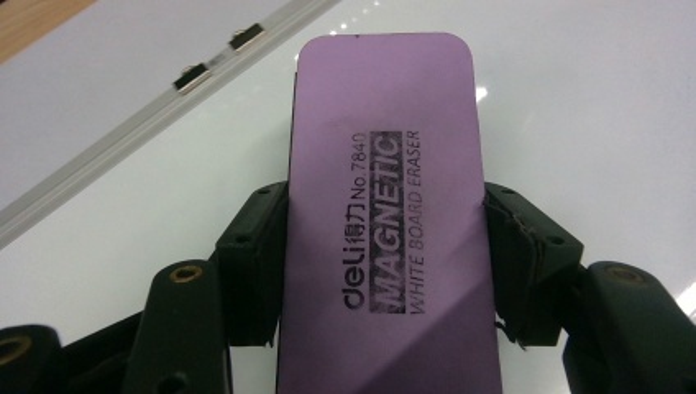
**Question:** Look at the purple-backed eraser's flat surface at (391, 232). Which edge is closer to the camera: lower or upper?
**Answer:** The lower edge

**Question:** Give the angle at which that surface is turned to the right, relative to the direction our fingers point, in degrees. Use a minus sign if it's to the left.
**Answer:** -4

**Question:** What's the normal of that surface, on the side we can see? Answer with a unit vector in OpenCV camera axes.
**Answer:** [-0.05, -0.26, -0.96]

